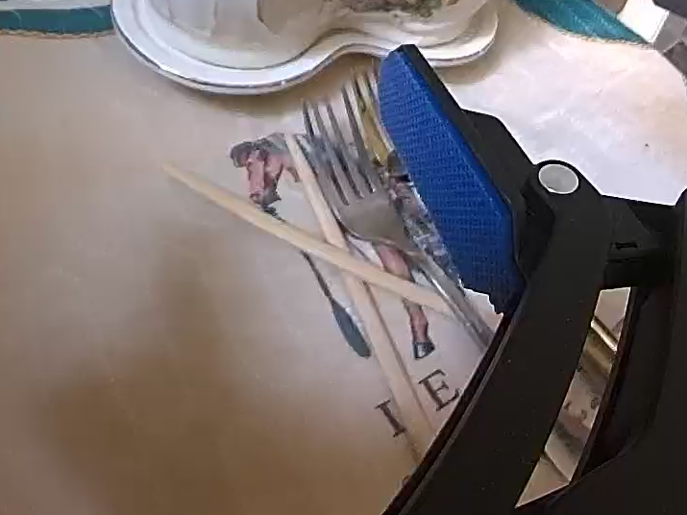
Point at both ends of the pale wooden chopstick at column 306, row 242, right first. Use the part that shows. column 452, row 309 and column 163, row 164
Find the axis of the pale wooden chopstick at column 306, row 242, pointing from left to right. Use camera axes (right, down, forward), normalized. (0.88, 0.47, 0.01)
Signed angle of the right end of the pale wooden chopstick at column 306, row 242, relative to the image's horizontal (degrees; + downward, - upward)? 27
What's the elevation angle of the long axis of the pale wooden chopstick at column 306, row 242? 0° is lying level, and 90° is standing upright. 0 degrees.
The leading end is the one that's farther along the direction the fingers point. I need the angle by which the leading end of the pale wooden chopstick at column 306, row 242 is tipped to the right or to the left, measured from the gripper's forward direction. 54 degrees to the left.
